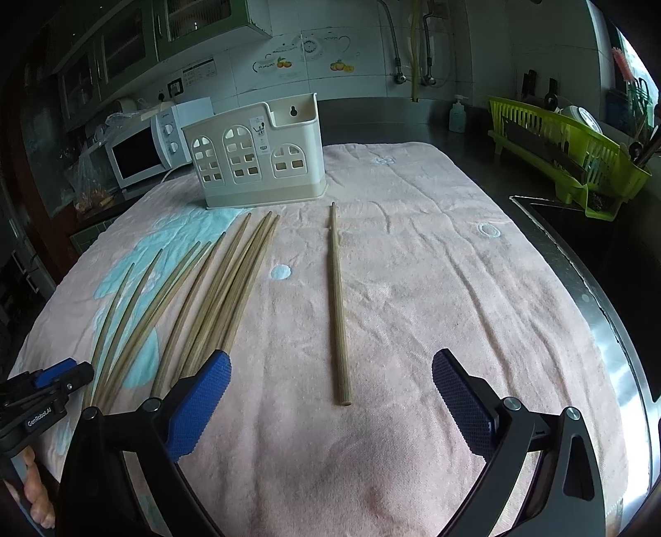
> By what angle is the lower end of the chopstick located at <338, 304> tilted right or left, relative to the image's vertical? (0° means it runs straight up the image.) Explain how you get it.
Ends: lower <344, 405>; upper <331, 202>
Result: 4 degrees right
